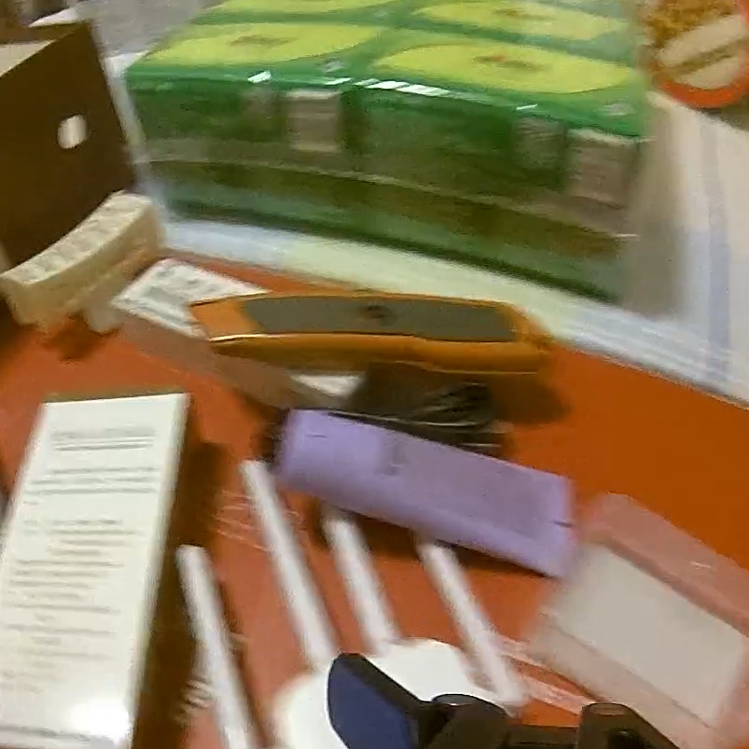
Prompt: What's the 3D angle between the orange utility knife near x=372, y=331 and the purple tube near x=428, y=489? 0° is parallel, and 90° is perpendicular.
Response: 20°

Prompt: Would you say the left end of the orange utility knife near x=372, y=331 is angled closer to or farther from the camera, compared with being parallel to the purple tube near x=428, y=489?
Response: farther from the camera

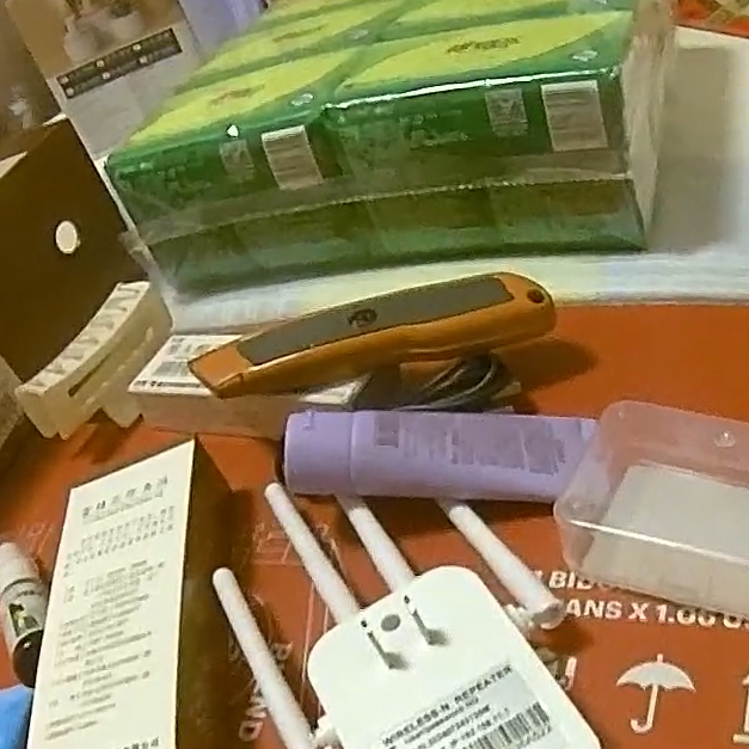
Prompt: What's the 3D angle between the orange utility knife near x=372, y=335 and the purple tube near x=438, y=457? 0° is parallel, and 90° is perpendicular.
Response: 18°

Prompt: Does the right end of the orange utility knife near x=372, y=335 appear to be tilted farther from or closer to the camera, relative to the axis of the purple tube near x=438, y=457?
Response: closer to the camera

